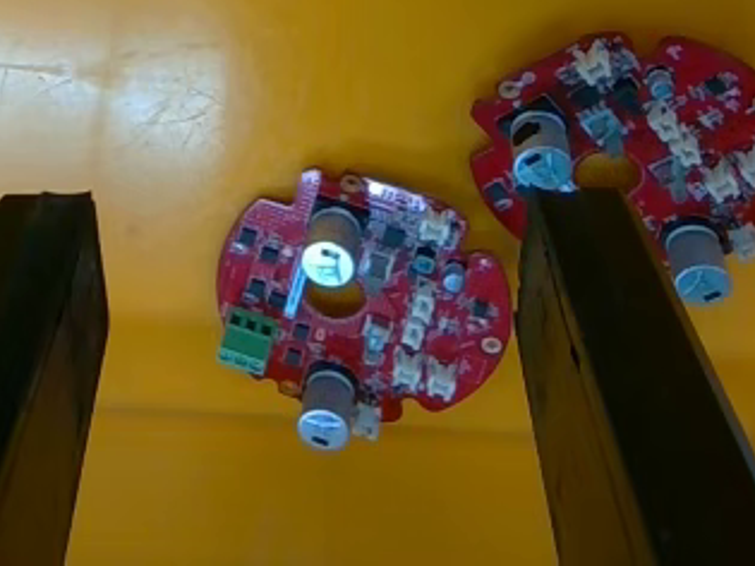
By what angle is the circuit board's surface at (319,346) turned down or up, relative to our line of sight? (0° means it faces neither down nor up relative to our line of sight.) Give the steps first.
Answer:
Normal (right, down, forward): [-0.09, 0.68, -0.73]
Result: down by 46 deg
